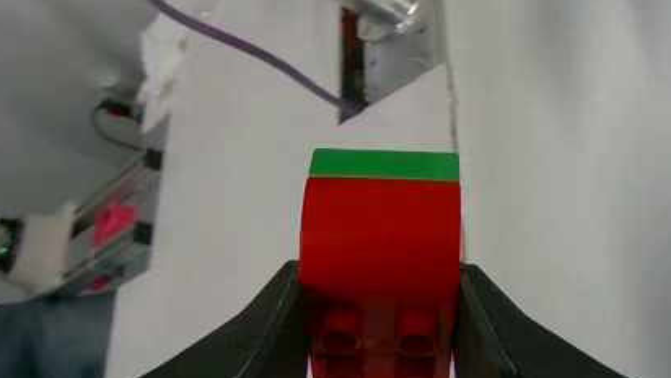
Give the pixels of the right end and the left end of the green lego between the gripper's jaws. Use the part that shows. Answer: (458,167) and (310,162)
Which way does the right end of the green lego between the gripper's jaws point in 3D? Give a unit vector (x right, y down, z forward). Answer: [0.99, 0.03, -0.13]
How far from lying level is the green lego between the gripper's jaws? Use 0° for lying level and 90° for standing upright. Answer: 44 degrees
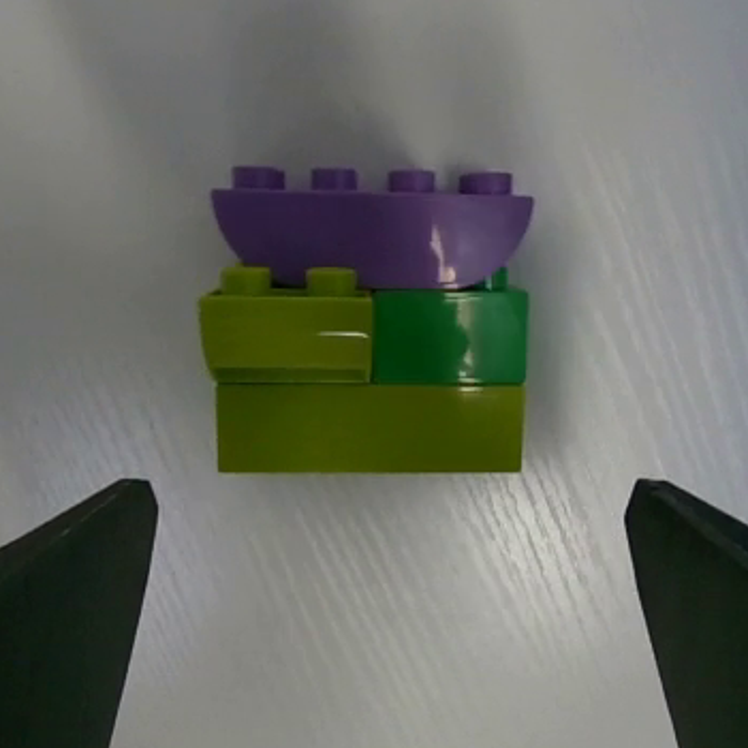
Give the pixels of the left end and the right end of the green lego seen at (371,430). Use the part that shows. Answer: (216,432) and (525,428)
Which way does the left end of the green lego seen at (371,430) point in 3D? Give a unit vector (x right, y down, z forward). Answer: [-1.00, 0.01, -0.04]
